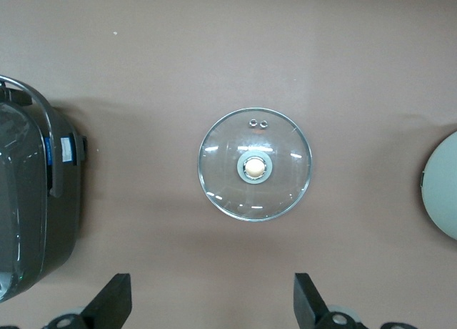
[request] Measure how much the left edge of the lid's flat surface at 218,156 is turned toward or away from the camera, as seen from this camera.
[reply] 5° away
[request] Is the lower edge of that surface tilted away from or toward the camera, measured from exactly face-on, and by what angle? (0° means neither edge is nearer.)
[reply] 4° away
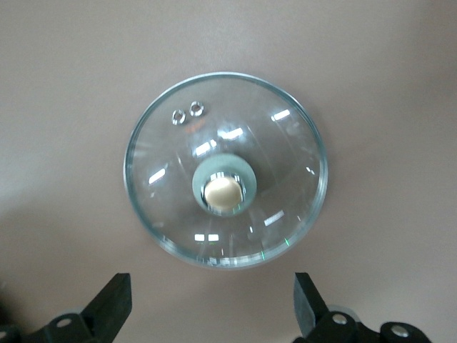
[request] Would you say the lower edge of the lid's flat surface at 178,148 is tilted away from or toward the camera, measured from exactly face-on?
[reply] Away
